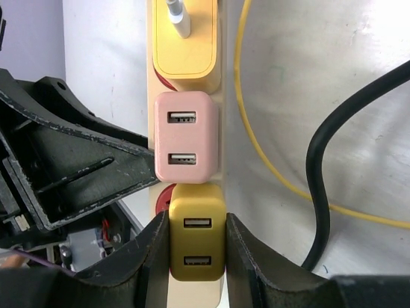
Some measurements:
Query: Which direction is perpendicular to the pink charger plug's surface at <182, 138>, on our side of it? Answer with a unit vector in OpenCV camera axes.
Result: [-0.08, 0.03, -1.00]
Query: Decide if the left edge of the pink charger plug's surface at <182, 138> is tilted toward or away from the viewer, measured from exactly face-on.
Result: Away.
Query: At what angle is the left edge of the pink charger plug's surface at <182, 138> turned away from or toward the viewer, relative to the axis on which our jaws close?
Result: 5° away.
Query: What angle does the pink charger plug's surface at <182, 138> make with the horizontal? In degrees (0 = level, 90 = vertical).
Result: 49°.
